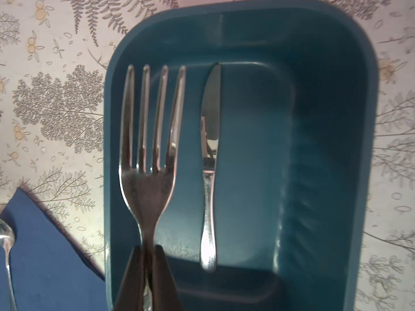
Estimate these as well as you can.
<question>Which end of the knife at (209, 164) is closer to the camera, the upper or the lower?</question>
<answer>Upper.</answer>
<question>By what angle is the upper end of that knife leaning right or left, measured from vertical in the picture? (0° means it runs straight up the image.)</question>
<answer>1° right.</answer>
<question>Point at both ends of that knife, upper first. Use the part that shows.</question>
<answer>(210, 64) and (208, 271)</answer>
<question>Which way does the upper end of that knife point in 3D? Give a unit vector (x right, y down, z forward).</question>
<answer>(0.01, -0.99, -0.14)</answer>
